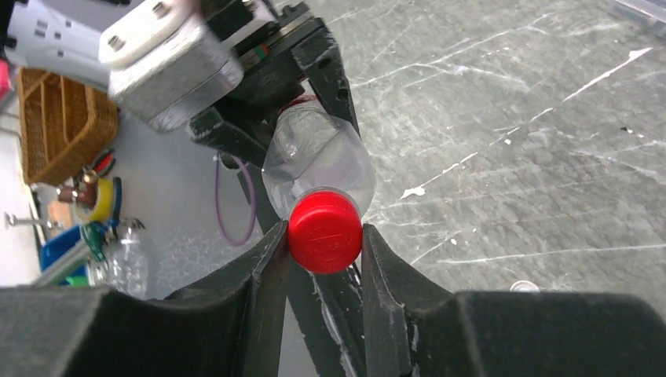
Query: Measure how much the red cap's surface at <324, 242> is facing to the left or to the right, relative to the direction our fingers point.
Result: 5° right
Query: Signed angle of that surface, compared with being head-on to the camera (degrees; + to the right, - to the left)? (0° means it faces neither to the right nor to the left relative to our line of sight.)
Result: 2
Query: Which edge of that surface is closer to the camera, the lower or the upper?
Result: upper
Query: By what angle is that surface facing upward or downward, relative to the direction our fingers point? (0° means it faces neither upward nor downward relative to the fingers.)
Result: 30° up
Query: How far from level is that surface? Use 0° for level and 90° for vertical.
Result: 42°
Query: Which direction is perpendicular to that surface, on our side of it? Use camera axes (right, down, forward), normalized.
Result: [0.05, 0.34, -0.94]
